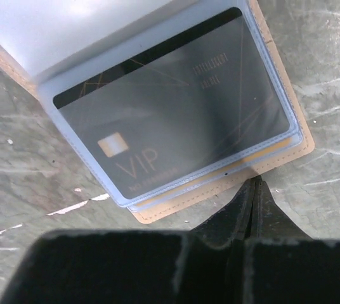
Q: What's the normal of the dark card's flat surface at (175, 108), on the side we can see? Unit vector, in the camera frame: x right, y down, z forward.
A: [-0.26, 0.33, -0.91]
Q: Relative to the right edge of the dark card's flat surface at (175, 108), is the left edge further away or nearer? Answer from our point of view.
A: Further away.
